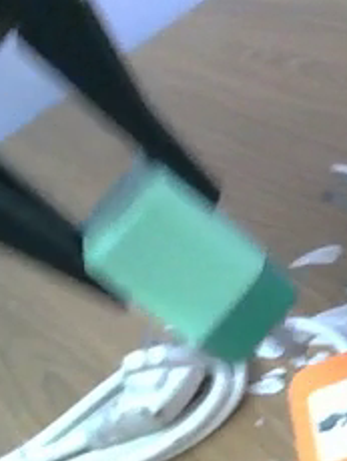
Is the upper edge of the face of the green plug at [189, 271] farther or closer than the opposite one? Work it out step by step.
Normal (right, down, forward): (0.06, 0.19, -0.98)
Result: closer
